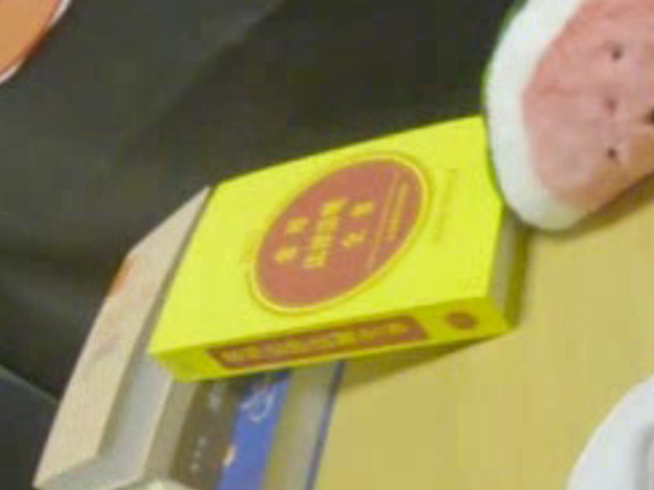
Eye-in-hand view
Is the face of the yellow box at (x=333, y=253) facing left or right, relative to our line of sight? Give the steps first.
Normal (right, down, forward): x=-0.51, y=-0.59, z=-0.62
Result: Left.
